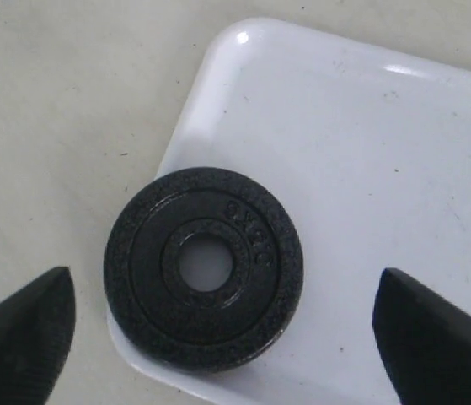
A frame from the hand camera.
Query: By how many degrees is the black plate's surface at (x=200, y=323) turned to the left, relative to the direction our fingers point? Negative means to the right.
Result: -1
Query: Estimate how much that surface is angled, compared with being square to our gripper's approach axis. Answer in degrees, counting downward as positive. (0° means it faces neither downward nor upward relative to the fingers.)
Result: -35
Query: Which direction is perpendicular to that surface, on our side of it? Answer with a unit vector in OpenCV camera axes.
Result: x=0.06, y=-0.22, z=-0.97
